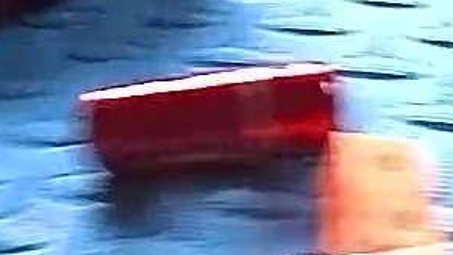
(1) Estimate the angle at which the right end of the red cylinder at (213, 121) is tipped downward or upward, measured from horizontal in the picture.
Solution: Upward by 6 degrees.
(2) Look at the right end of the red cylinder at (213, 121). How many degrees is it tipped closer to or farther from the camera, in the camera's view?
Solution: Closer to the camera by 11 degrees.
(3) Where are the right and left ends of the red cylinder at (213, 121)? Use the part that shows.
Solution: (342, 109) and (84, 136)
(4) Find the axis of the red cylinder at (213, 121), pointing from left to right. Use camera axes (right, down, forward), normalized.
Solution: x=0.98, y=-0.09, z=-0.17
